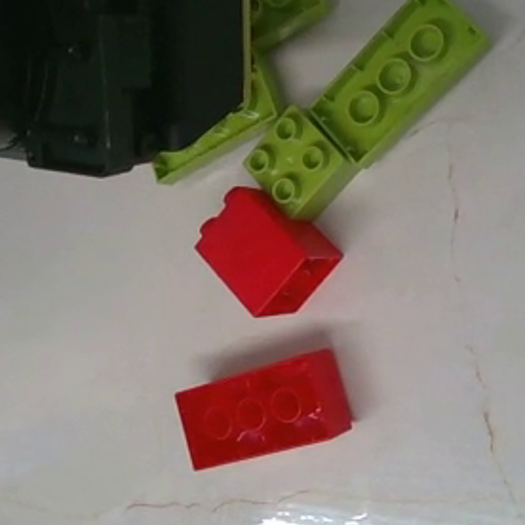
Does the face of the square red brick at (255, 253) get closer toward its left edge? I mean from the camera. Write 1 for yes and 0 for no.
0

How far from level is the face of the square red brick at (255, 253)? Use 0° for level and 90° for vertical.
1°

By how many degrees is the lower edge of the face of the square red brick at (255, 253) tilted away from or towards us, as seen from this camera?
towards by 1°

